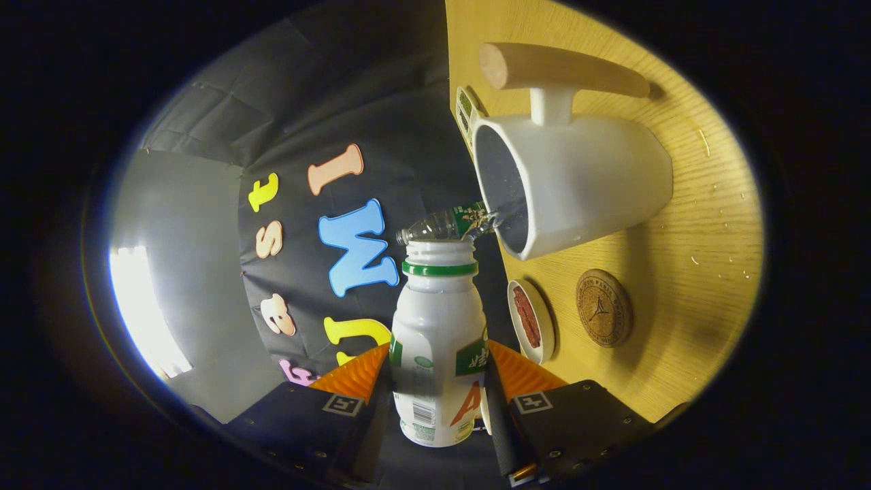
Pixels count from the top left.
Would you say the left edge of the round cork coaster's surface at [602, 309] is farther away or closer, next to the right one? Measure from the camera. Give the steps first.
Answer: Normal (right, down, forward): [-0.97, 0.22, 0.02]
Result: farther away
